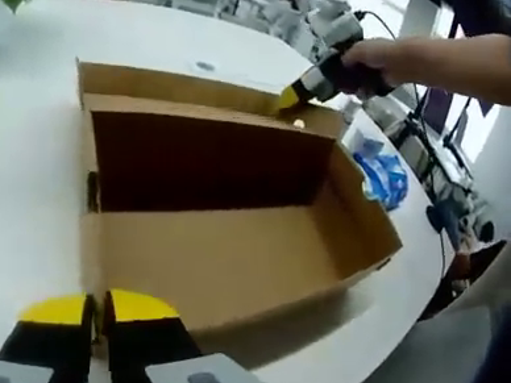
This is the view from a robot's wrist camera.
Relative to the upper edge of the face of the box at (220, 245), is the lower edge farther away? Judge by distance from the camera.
No.
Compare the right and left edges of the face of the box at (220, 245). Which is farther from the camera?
Right.
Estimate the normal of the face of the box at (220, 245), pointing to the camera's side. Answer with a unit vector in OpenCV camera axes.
(0.46, -0.67, -0.58)
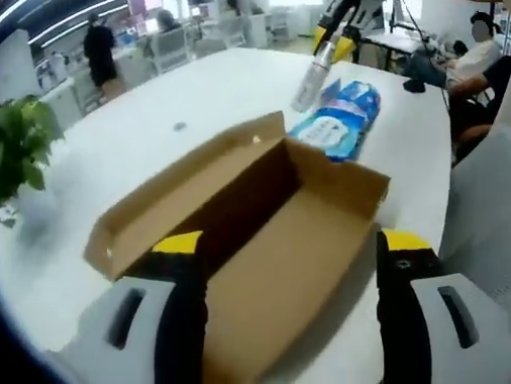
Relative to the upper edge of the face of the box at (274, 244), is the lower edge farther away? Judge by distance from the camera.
No.
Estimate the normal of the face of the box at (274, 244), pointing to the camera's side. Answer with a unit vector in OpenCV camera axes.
(-0.11, -0.61, -0.78)
